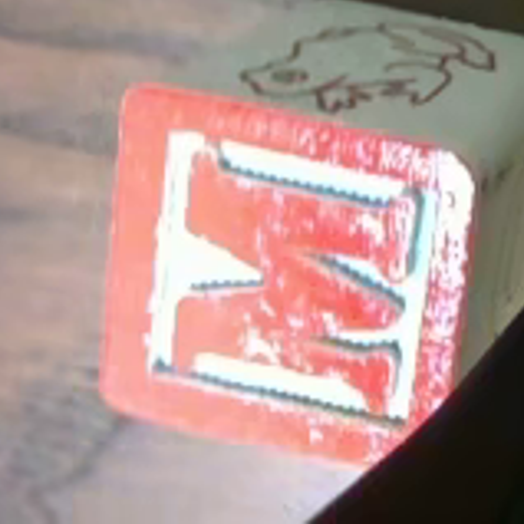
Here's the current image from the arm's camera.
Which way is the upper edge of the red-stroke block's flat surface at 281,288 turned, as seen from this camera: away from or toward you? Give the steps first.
Normal (right, down, forward): (-0.49, 0.40, -0.78)
Result: Toward me.

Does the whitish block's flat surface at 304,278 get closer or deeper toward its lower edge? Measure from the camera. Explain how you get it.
Normal (right, down, forward): (-0.49, 0.40, -0.78)
Result: Deeper.

